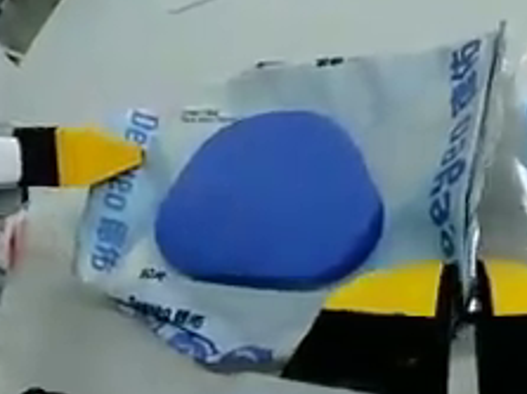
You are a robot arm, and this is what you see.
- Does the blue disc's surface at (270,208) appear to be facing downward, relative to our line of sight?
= No.
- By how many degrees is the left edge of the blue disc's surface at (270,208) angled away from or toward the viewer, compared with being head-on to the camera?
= 41° away.
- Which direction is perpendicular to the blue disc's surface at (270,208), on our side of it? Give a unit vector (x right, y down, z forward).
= (-0.62, -0.37, -0.69)
